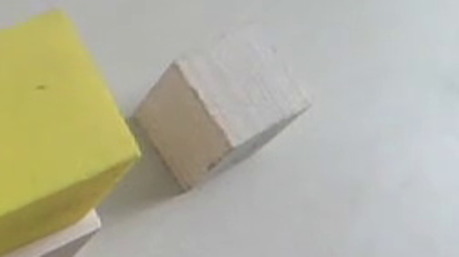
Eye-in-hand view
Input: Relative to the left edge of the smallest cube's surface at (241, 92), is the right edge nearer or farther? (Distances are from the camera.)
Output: farther
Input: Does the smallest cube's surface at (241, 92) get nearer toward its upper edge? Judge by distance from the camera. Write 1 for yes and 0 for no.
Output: 0
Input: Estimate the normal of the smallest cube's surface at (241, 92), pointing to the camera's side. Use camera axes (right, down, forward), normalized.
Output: x=0.46, y=-0.45, z=-0.76
